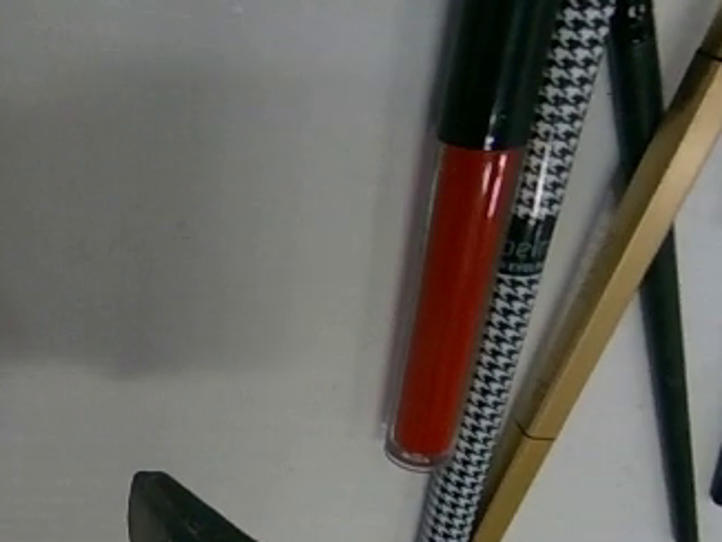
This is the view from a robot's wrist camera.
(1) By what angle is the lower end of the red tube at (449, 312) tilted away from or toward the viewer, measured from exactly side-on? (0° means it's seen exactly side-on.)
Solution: 29 degrees away
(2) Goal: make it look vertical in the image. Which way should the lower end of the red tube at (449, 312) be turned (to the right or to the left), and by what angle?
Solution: turn it 12 degrees right
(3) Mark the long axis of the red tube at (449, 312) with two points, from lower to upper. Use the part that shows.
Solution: (416, 470) and (483, 146)
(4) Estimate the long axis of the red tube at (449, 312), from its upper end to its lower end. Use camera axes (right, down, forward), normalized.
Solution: [-0.10, 0.89, 0.44]
